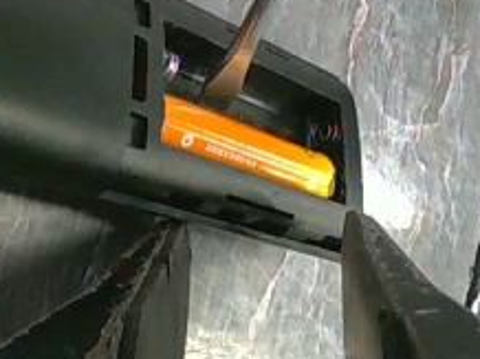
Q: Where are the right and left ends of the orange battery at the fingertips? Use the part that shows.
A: (337, 182) and (159, 115)
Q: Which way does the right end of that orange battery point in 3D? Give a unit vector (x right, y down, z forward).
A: x=0.71, y=0.24, z=0.66
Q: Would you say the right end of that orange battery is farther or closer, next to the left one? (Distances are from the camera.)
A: Farther.
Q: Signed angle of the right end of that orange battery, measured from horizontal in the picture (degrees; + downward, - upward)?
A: 21
